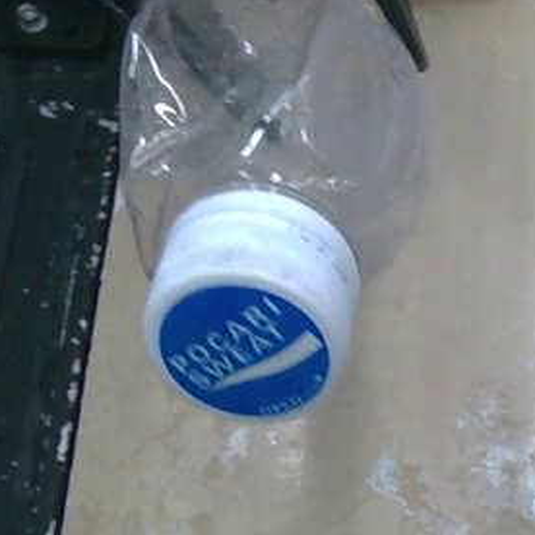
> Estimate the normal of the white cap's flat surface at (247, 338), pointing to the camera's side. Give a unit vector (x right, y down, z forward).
x=-0.10, y=0.45, z=-0.89
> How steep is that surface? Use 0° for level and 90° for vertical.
56 deg.
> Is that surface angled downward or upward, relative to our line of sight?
Downward.
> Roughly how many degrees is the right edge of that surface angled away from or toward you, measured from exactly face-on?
8 deg toward me.
